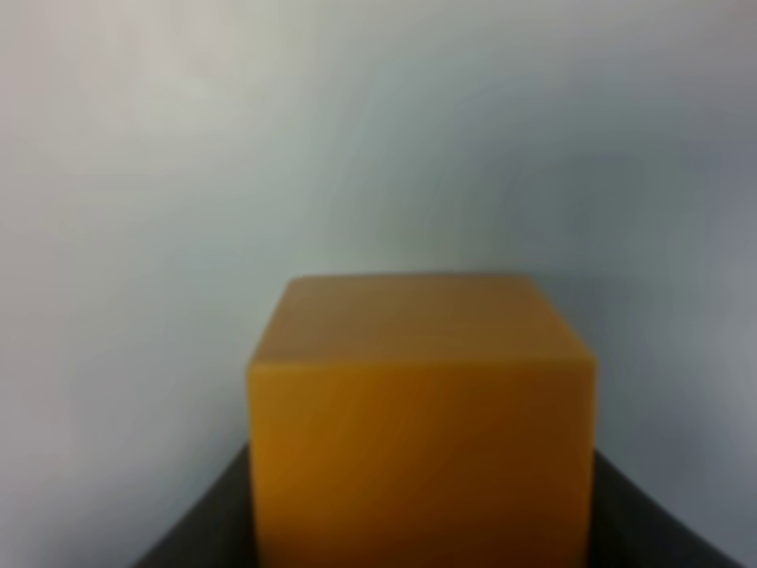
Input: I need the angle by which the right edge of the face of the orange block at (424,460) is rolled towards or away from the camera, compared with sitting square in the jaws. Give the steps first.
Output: Normal (right, down, forward): x=0.03, y=0.31, z=-0.95
Line between the fingertips: x=1.00, y=0.01, z=0.03
Result: 0 degrees
